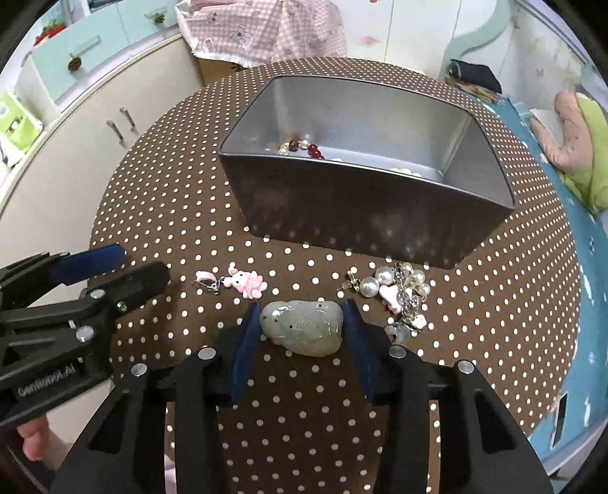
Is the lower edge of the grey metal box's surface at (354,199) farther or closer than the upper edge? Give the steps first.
Normal (right, down, forward): [-0.20, 0.87, -0.46]
Result: farther

